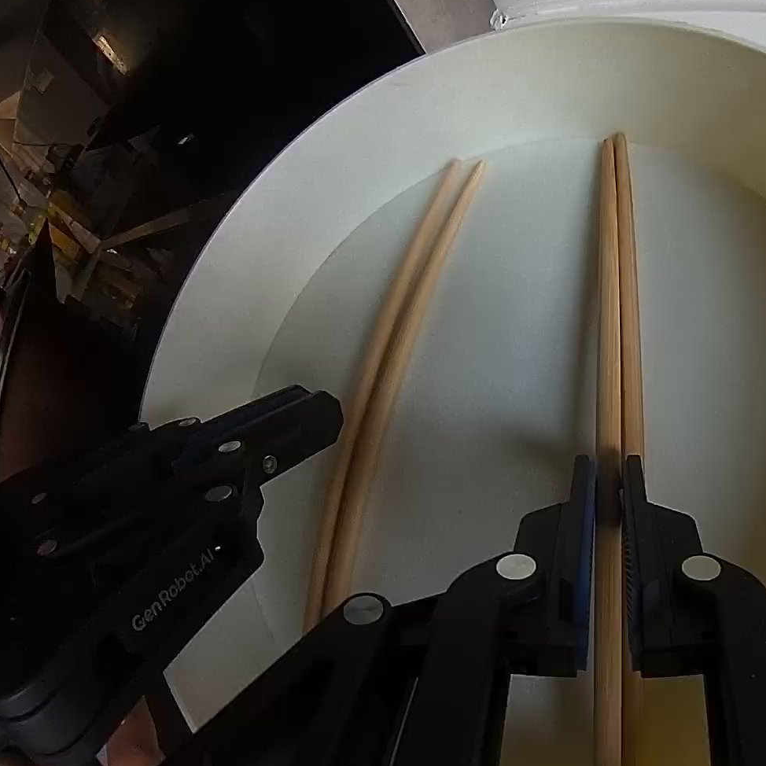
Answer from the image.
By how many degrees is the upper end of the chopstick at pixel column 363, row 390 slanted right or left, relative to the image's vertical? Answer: 18 degrees right
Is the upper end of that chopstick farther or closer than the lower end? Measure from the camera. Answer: Farther
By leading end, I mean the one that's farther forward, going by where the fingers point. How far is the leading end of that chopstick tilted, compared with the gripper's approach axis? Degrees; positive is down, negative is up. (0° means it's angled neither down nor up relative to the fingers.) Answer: -55
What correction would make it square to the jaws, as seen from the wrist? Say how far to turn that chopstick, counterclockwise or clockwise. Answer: Turn it 14 degrees counterclockwise
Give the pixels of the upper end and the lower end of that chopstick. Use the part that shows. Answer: column 457, row 159 and column 308, row 631
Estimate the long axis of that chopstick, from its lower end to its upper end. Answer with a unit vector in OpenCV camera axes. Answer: x=0.31, y=-0.93, z=0.17
